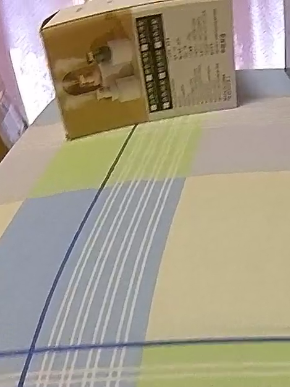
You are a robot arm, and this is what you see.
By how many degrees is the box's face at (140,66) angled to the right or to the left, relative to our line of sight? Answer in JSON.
{"direction": "right", "degrees": 1}
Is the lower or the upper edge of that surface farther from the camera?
lower
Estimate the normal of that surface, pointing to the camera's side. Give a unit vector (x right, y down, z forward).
[0.05, 0.51, -0.86]
